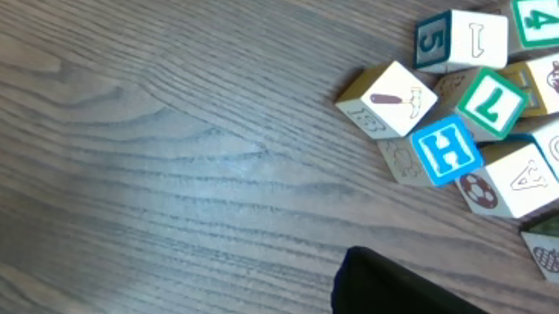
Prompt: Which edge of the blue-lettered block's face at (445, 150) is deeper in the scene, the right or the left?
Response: right

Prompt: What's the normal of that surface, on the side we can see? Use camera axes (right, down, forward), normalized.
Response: x=0.36, y=0.00, z=-0.93

